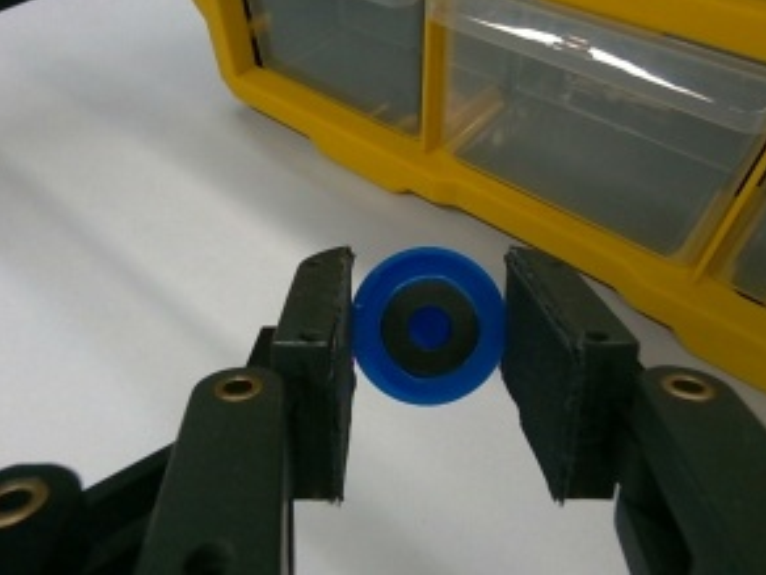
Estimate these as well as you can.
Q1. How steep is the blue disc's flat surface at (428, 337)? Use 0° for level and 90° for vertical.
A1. 47°

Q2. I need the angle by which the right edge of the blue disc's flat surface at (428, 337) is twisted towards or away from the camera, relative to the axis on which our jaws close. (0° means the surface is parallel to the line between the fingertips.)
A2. 3° away from the camera

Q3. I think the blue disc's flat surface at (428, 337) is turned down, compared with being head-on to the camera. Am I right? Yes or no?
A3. yes

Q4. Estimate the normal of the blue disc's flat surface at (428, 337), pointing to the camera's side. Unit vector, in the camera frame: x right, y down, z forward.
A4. x=0.05, y=0.14, z=-0.99

